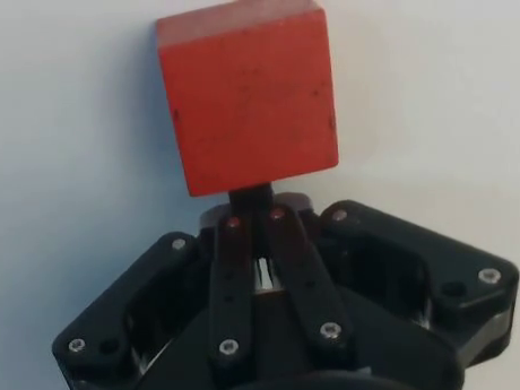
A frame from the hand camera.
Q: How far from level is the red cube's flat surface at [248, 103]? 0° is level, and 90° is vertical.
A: 7 degrees
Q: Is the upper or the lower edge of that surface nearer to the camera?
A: upper
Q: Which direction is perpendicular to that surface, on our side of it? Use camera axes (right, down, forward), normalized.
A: [0.01, 0.37, -0.93]
